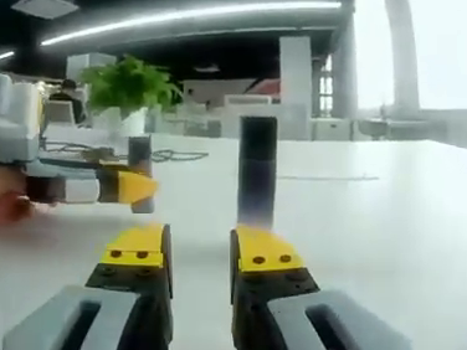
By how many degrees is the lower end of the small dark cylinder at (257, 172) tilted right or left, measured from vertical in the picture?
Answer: left by 3°
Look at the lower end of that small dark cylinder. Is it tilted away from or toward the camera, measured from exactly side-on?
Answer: away
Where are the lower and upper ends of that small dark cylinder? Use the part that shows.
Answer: (253, 227) and (260, 117)
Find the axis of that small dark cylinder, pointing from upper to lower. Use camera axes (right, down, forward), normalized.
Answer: (-0.04, 0.98, 0.20)
